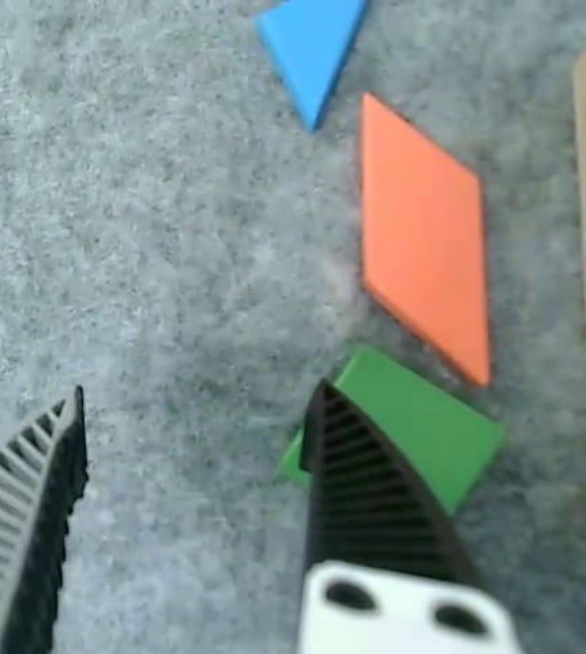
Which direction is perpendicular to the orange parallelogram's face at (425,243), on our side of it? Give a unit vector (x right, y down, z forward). (-0.01, -0.16, -0.99)
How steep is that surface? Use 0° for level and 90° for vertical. 1 deg
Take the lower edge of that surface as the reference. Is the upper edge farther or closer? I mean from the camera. farther
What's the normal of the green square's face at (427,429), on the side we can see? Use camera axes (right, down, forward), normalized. (0.02, -0.14, -0.99)
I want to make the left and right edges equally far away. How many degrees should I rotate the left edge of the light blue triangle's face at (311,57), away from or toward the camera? 0 deg
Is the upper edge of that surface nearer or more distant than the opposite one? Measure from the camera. more distant
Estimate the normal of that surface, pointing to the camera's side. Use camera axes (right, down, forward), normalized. (0.00, -0.16, -0.99)
